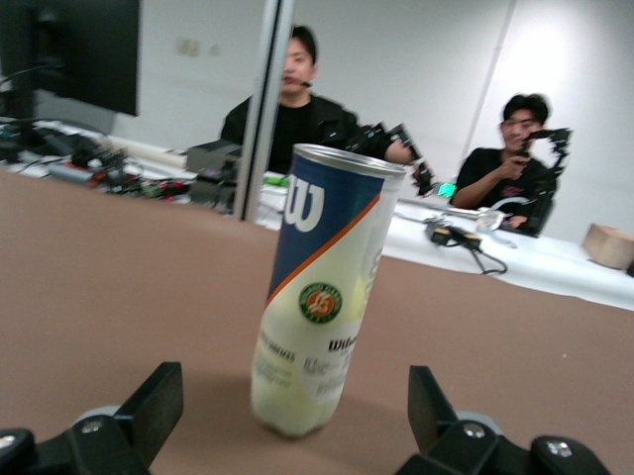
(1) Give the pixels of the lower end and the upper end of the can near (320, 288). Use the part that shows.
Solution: (282, 434) and (355, 153)
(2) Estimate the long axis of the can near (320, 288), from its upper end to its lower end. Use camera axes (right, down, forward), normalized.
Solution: (-0.22, 0.92, 0.32)
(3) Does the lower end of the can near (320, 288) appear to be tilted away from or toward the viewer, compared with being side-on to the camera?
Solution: away
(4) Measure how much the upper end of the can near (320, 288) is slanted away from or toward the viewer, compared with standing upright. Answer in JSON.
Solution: {"direction": "toward", "degrees": 1}
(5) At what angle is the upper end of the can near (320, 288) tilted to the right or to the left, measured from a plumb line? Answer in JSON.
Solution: {"direction": "none", "degrees": 0}
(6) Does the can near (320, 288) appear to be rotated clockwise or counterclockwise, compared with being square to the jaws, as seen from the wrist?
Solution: CW
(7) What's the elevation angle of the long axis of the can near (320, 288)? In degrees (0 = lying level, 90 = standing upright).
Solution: 89 degrees
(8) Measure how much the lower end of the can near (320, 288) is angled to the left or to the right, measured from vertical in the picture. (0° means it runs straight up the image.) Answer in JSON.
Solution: {"direction": "left", "degrees": 14}
